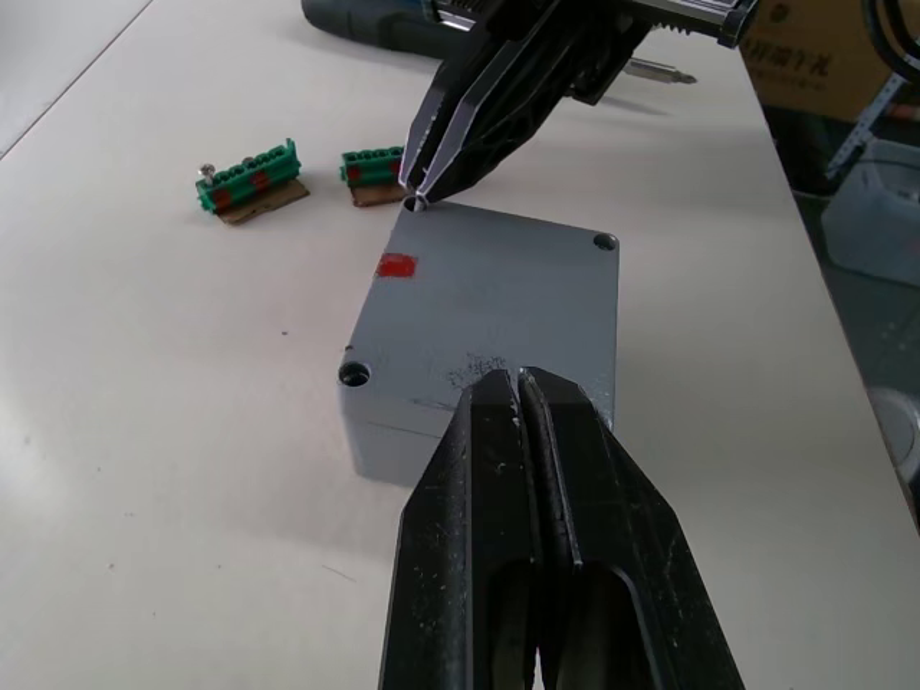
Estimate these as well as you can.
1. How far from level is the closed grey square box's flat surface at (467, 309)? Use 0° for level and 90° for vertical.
3 deg
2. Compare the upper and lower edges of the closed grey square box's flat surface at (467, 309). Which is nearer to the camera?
lower
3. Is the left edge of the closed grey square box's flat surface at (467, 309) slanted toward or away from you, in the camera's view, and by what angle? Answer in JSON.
{"direction": "toward", "degrees": 6}
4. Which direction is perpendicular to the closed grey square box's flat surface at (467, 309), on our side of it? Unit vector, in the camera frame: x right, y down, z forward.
x=0.07, y=-0.54, z=-0.84
